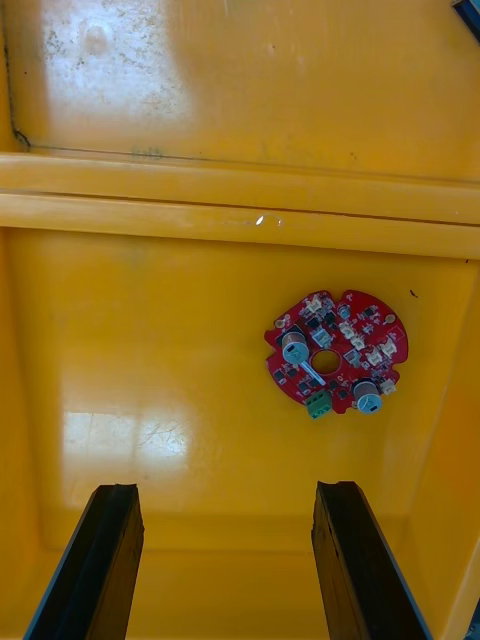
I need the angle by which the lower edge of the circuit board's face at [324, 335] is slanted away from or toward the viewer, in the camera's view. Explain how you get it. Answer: Normal (right, down, forward): (-0.08, 0.45, -0.89)
Result: away by 29 degrees
